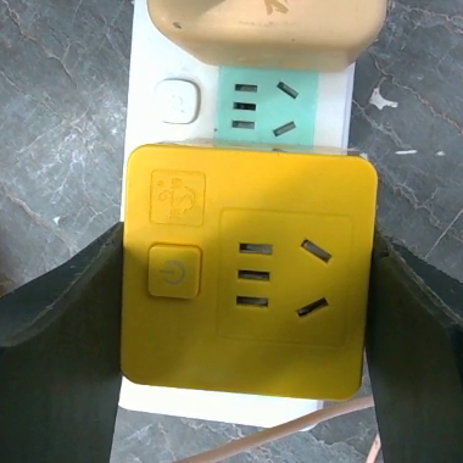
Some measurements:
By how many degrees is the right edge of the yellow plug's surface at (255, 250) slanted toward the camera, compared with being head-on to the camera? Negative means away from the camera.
2

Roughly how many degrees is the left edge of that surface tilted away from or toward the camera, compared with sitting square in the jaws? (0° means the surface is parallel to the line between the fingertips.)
3 deg away

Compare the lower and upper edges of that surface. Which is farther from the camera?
lower

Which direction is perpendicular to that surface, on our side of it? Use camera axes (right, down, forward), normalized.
[-0.09, 0.16, -0.98]

